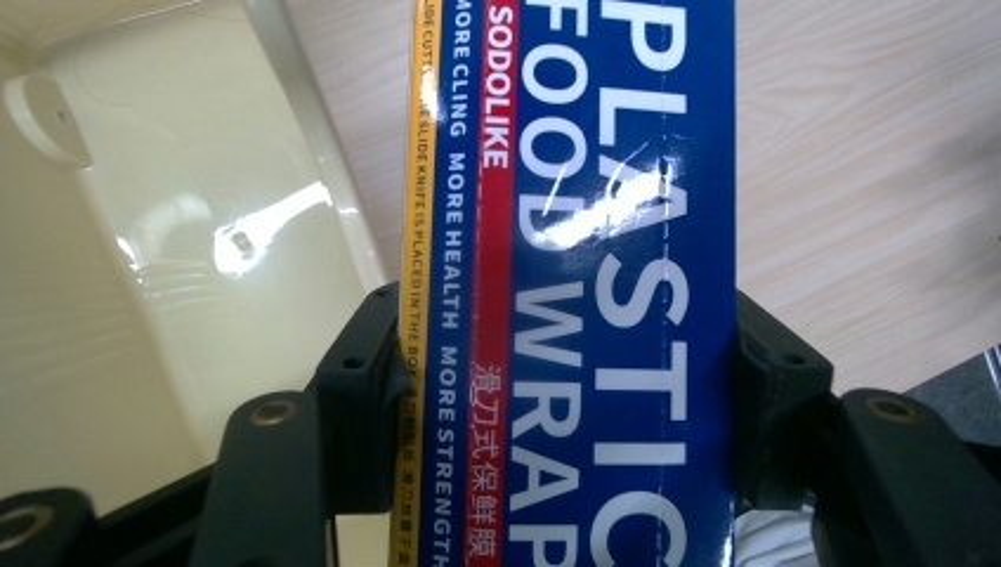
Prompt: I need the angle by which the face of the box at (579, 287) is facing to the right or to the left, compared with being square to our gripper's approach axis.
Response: 4° right

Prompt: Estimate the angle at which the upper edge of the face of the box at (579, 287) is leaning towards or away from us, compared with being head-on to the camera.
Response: 4° away

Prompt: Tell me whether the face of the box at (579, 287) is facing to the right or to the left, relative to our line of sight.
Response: right

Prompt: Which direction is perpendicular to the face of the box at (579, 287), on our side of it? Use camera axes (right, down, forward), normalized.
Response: [0.07, -0.08, -0.99]

